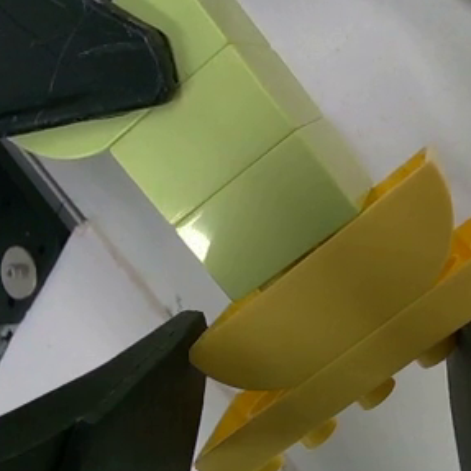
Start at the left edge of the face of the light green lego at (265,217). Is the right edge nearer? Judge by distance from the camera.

yep

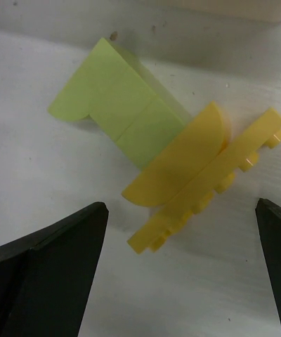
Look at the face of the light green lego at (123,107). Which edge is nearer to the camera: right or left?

the right edge

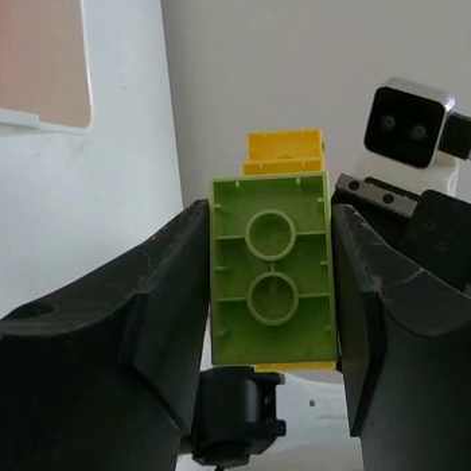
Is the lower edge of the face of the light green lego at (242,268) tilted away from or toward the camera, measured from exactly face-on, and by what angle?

toward the camera by 7°

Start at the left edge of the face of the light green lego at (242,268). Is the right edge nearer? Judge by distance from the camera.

yep

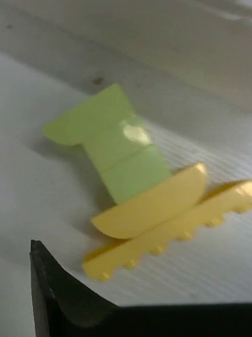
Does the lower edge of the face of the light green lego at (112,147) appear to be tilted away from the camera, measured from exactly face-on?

nope

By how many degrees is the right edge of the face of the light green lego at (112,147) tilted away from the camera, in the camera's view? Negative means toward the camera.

3

